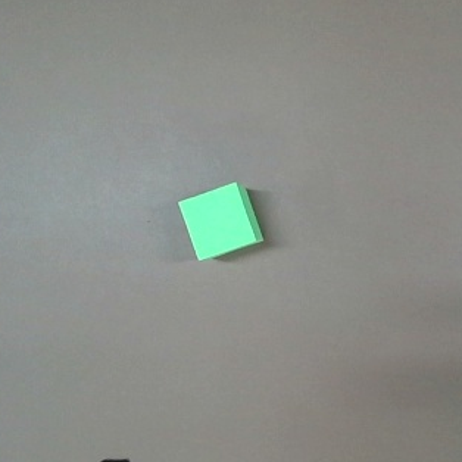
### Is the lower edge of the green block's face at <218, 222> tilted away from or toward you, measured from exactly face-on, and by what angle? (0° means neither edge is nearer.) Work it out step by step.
Normal (right, down, forward): [-0.16, -0.02, -0.99]
Result: 2 deg toward

